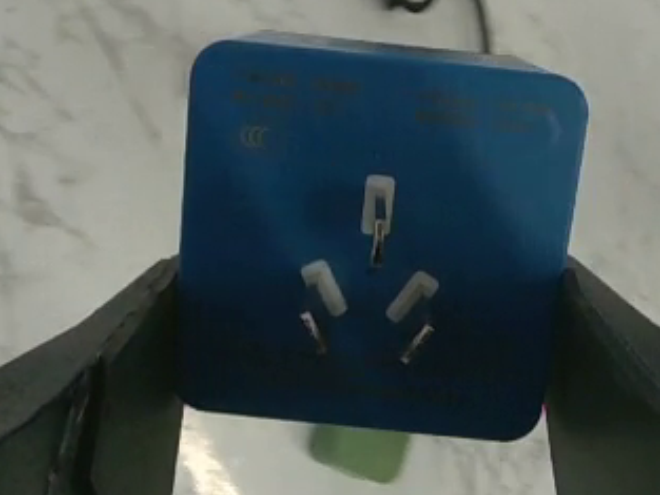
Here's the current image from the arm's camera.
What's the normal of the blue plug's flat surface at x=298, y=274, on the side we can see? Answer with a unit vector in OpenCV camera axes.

[-0.04, 0.24, -0.97]

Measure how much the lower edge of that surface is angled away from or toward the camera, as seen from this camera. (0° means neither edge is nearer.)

Away by 16 degrees

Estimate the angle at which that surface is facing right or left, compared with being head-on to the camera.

Left by 4 degrees

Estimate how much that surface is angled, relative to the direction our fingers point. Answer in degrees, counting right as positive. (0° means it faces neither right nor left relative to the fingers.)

2

